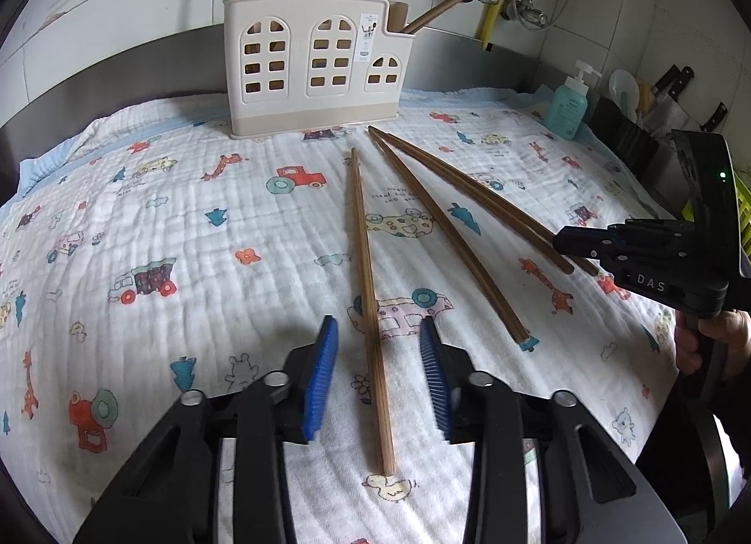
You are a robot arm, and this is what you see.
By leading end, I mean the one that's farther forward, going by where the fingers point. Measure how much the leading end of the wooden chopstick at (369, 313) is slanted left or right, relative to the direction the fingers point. Left by 7°
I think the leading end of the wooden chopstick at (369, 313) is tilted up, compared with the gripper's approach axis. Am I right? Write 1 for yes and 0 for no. 1
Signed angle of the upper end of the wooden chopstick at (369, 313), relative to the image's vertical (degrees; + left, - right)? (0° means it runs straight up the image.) 6
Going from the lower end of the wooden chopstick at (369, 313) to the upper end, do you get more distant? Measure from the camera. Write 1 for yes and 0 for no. 1
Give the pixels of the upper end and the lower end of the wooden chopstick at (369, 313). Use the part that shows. (353, 147) and (389, 475)
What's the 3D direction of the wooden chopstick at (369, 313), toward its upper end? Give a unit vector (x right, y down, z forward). [-0.10, -0.80, 0.59]
